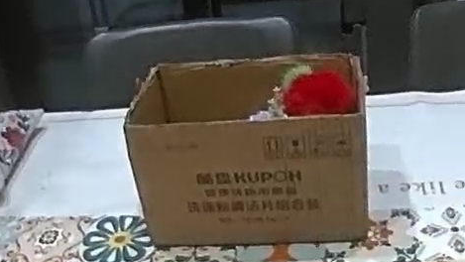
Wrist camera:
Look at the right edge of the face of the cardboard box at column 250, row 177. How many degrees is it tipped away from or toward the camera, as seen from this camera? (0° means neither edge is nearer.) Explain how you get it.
Normal (right, down, forward): x=-0.14, y=0.51, z=-0.85
Result: 8 degrees toward the camera.
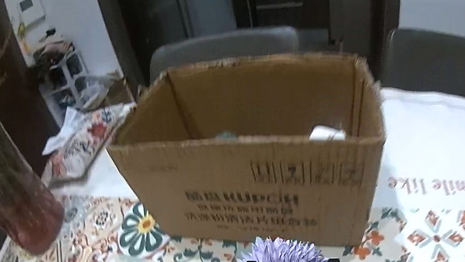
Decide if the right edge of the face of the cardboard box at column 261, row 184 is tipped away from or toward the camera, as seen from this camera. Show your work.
Normal (right, down, forward): x=-0.24, y=0.63, z=-0.74
Result: Toward the camera.
